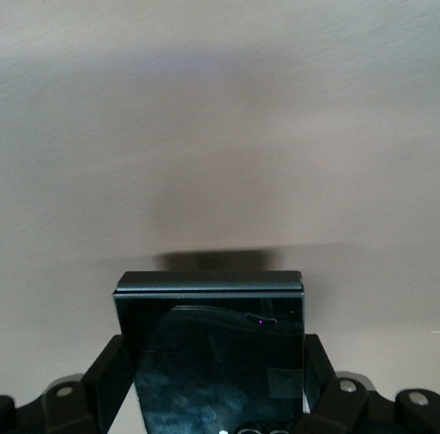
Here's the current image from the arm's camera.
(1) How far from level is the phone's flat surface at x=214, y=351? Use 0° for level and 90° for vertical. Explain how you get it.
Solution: Normal (right, down, forward): (-0.14, 0.33, -0.93)
Up: (-0.05, 0.41, -0.91)
Result: 7 deg
